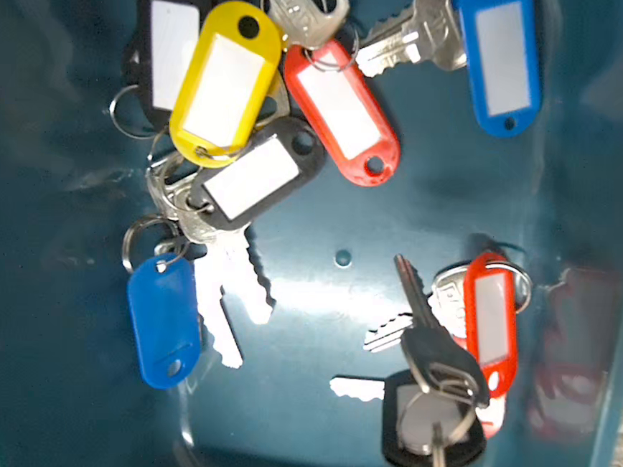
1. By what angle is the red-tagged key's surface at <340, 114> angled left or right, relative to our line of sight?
11° left
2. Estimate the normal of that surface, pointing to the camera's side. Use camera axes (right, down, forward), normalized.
(-0.23, 0.33, -0.91)
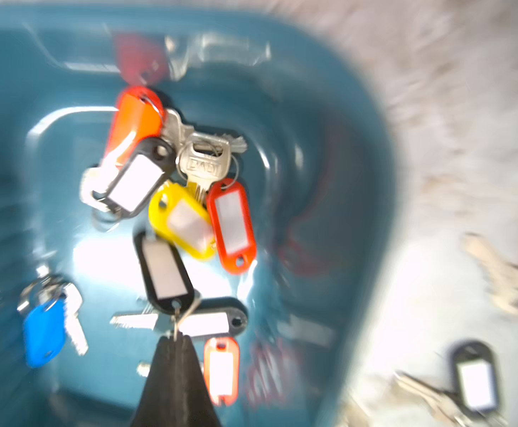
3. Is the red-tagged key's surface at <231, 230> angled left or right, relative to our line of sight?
Right
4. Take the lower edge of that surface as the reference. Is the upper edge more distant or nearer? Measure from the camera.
Nearer
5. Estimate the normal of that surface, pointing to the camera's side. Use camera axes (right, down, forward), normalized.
(0.38, 0.22, -0.90)
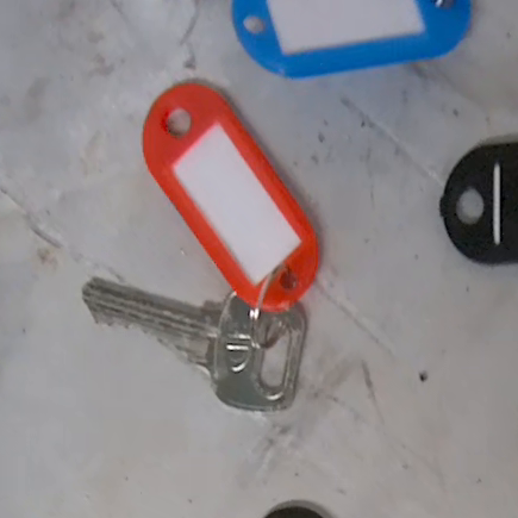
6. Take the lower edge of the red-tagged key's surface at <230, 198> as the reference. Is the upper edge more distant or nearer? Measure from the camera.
More distant
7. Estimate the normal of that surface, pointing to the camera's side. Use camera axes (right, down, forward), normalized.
(-0.32, -0.27, -0.91)
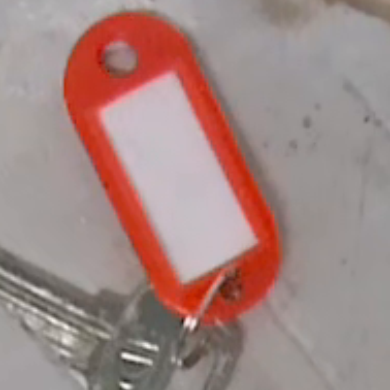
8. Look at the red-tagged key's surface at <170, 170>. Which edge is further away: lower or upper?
Upper
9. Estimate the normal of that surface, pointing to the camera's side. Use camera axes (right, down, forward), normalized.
(-0.05, -0.38, -0.92)
